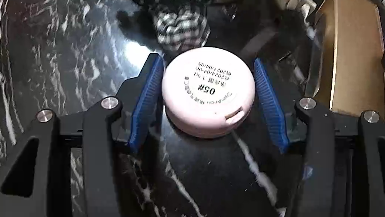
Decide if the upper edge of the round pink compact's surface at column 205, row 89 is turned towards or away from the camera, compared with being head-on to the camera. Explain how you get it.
Normal (right, down, forward): x=0.00, y=-0.23, z=-0.97
Result: away from the camera

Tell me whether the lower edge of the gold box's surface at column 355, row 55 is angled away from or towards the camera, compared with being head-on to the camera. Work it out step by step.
Normal (right, down, forward): x=0.07, y=-0.25, z=-0.97
Result: towards the camera

